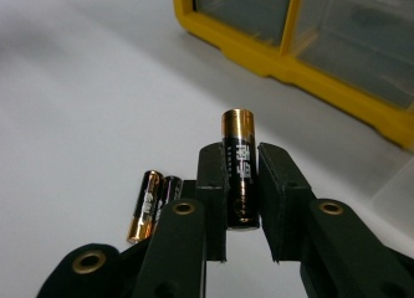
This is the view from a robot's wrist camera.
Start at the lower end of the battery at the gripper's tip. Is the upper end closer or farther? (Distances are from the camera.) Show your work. Ends: upper x=237, y=109; lower x=245, y=229
Axis, lower to upper (right, down, forward): x=-0.01, y=-0.92, z=0.39
Result: farther
